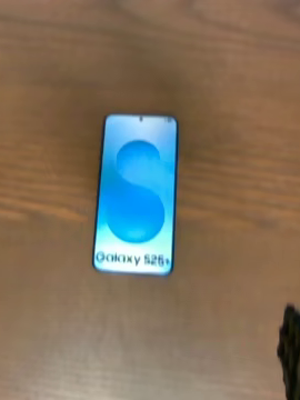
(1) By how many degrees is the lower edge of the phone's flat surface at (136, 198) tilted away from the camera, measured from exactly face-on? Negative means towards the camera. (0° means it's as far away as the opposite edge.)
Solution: -12
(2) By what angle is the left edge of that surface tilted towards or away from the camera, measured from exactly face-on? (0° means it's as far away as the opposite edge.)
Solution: 0 degrees
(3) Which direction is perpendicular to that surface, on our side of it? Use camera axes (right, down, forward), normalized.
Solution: (0.04, -0.20, -0.98)
